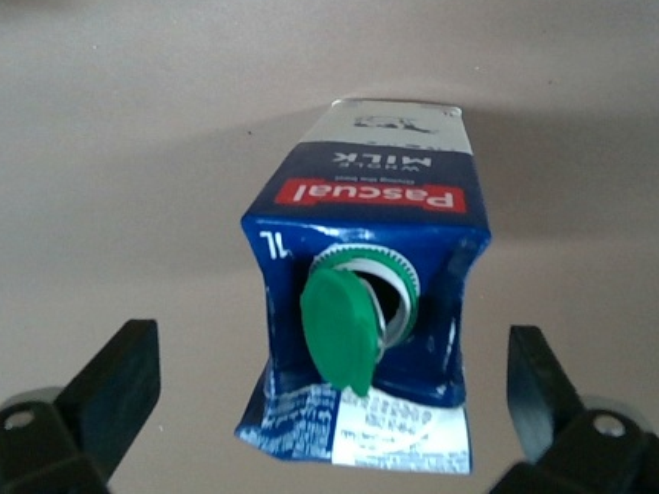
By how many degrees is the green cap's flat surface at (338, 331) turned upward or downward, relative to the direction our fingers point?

1° downward

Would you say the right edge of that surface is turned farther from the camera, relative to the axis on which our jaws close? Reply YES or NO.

NO

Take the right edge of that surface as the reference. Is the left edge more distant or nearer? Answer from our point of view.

More distant

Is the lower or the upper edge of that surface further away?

The lower edge

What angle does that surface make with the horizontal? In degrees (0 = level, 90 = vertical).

35°

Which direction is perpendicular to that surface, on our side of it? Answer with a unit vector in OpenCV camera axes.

(-0.68, 0.23, -0.70)

